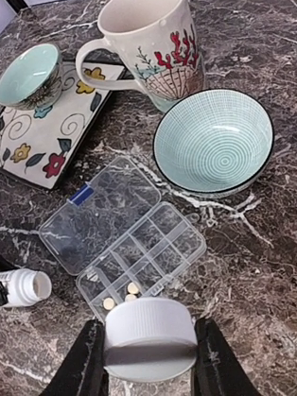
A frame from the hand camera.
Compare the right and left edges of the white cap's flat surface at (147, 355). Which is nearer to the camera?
left
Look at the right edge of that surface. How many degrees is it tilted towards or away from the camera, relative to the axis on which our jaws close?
away by 5°
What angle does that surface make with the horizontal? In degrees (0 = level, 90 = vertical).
61°
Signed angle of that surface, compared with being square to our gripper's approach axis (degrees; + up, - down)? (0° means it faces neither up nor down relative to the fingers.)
-1
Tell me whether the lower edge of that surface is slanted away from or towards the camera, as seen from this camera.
away
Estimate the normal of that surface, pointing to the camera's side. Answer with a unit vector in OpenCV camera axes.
[0.09, 0.52, -0.85]
